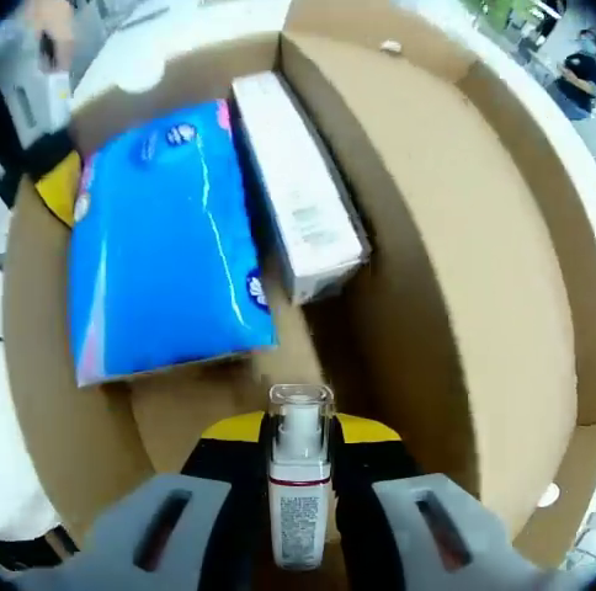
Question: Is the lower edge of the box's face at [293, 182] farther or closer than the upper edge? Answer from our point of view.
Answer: closer

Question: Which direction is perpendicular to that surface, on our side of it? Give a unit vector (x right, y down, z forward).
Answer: x=-0.01, y=-0.16, z=-0.99

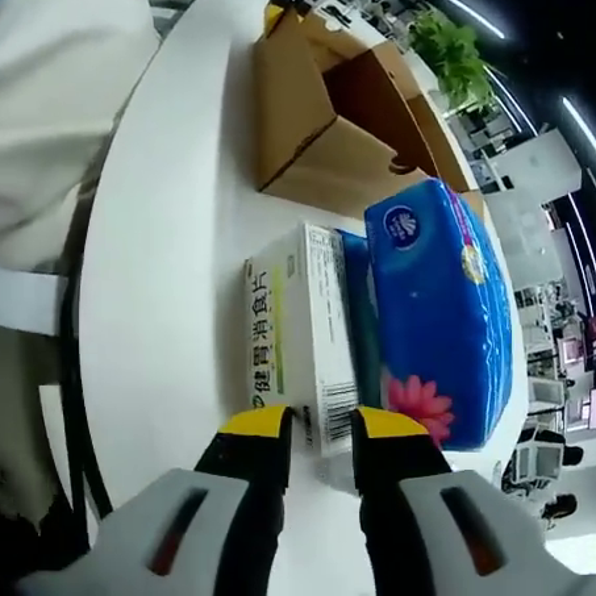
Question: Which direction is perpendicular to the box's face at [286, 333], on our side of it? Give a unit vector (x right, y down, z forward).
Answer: x=-0.76, y=-0.12, z=-0.63

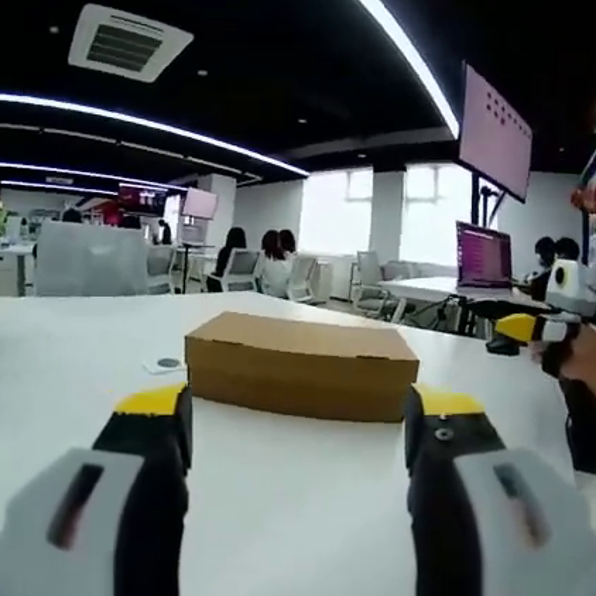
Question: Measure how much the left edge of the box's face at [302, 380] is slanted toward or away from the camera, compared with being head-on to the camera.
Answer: 6° away from the camera

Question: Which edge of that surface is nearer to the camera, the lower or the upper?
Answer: the upper edge

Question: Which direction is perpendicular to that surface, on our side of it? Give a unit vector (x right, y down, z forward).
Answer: x=-0.11, y=0.22, z=-0.97

